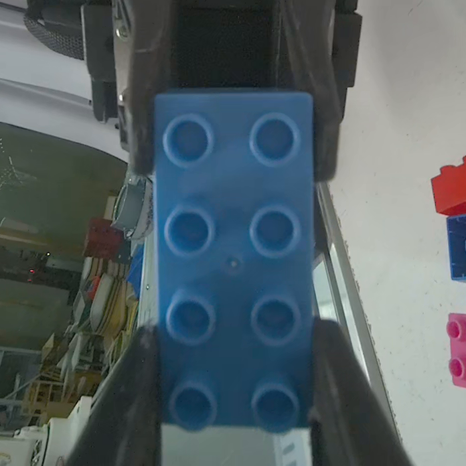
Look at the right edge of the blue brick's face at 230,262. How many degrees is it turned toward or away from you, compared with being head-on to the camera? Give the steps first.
Normal (right, down, forward): (-0.01, 0.23, -0.97)
Result: 1° toward
